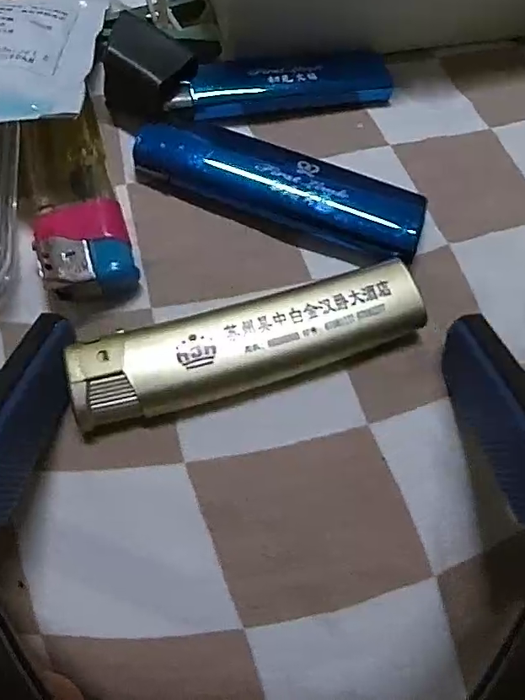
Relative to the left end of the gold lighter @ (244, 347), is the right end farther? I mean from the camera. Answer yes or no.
yes
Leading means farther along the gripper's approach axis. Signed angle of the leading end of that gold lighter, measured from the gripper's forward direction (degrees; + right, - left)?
73
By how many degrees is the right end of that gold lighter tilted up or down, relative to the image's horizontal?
16 degrees up
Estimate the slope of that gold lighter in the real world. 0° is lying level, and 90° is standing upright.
1 degree
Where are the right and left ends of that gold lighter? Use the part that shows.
(418, 290) and (67, 391)
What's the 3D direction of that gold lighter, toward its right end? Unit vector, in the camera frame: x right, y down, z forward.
(0.94, -0.29, 0.18)
